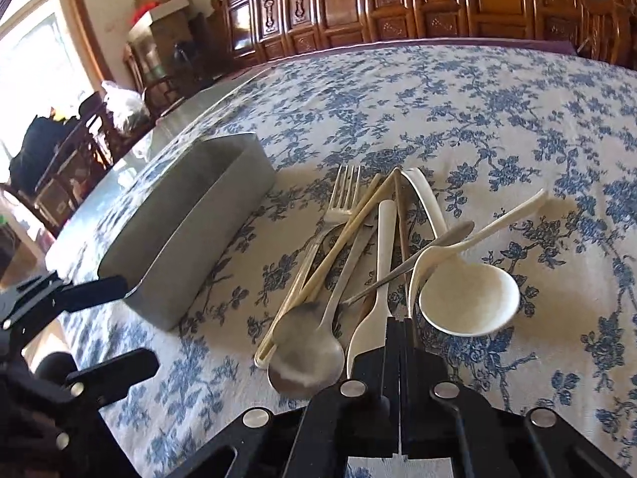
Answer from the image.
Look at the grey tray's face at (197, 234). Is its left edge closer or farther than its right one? Closer
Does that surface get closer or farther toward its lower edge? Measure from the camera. Farther
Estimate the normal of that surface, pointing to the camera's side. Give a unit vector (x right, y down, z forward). [0.84, 0.14, -0.53]
